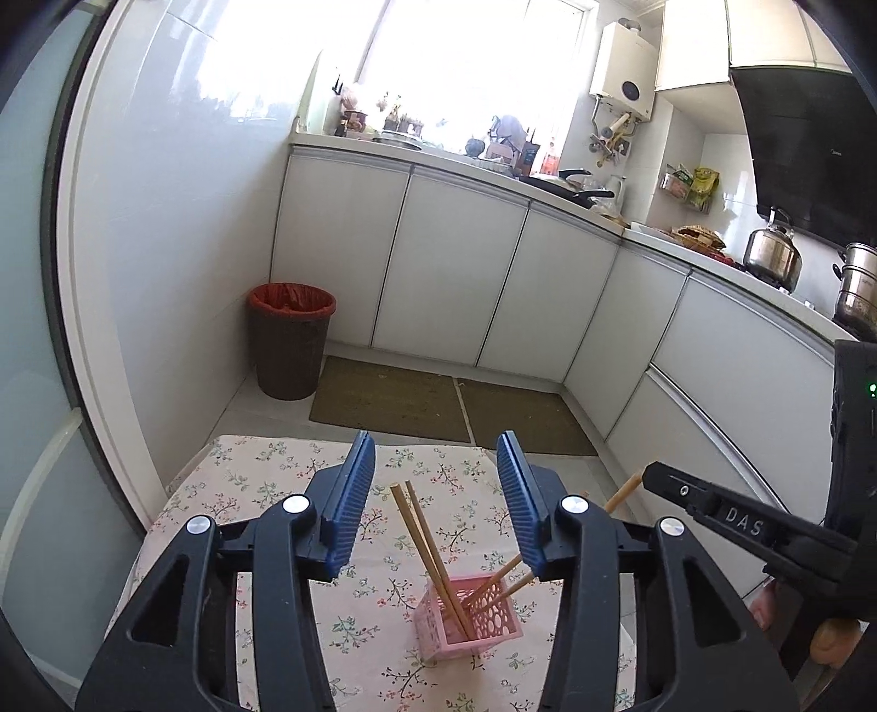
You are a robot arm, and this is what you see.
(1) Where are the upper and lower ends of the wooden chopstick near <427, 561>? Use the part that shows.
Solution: <393, 483> and <464, 636>
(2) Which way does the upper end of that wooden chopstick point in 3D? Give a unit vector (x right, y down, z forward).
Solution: [-0.31, -0.95, -0.06]
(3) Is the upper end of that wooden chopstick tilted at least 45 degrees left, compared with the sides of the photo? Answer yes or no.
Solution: no
